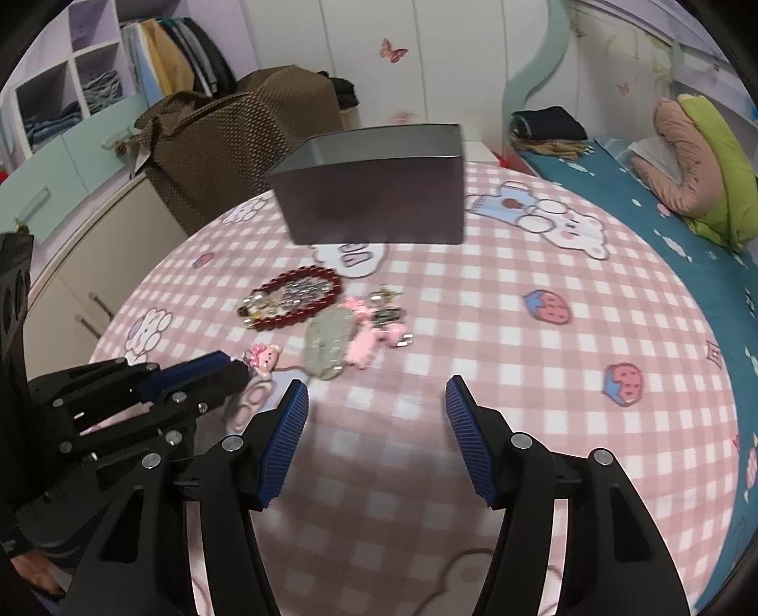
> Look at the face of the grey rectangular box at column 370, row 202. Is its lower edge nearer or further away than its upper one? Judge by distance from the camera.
Further away
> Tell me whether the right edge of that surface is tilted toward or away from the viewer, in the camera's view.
Toward the viewer
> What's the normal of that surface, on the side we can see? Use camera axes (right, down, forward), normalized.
(-0.20, 0.76, -0.62)
